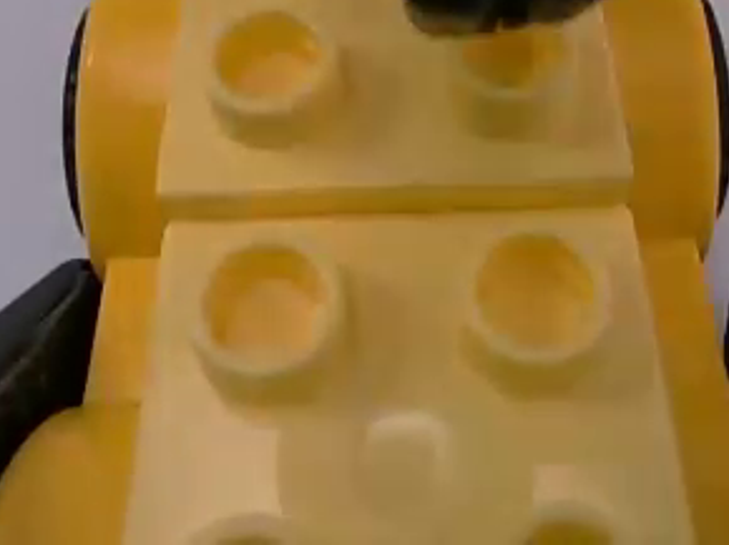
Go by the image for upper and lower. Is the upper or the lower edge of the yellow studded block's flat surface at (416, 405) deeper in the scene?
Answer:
Upper.
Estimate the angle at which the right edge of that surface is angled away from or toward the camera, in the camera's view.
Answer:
Toward by 5 degrees.
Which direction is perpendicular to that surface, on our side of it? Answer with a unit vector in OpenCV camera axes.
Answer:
x=-0.12, y=-0.41, z=-0.91
